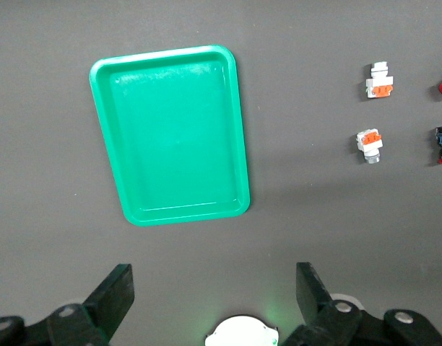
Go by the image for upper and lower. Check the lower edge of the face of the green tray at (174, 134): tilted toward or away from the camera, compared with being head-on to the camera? away
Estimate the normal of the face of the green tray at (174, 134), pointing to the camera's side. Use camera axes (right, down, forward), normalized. x=-0.03, y=0.30, z=-0.95
